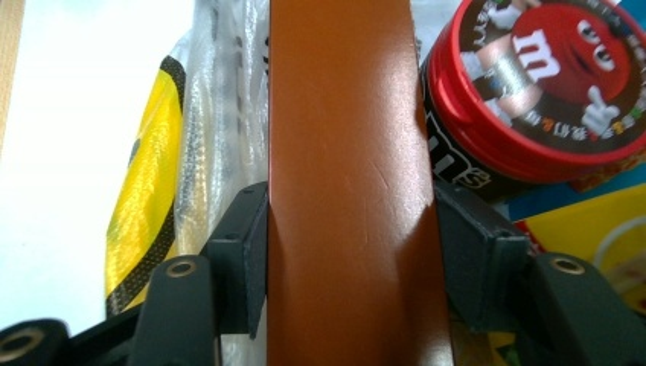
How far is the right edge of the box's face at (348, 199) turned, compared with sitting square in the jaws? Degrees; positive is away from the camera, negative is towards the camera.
0
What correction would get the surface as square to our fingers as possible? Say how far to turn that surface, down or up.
Turn it down by 30 deg
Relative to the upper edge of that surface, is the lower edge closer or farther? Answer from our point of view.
Closer
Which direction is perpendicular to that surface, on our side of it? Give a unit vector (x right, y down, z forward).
[0.01, -0.21, -0.98]
